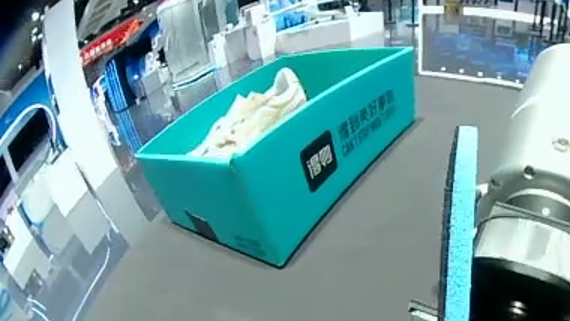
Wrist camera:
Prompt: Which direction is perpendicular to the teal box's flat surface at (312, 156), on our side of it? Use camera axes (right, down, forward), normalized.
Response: (0.69, 0.12, -0.71)

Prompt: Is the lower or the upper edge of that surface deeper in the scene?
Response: the lower edge

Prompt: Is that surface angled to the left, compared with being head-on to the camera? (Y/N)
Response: N

